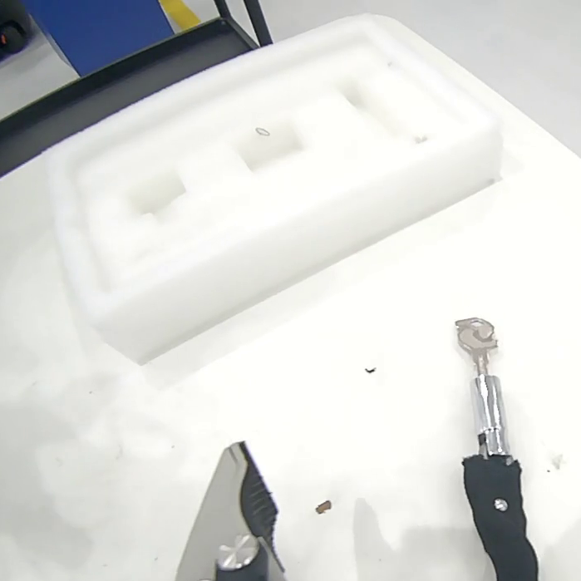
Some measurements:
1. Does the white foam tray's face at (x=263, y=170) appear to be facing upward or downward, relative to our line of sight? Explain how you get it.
Normal (right, down, forward): (-0.38, -0.62, -0.69)
Result: up
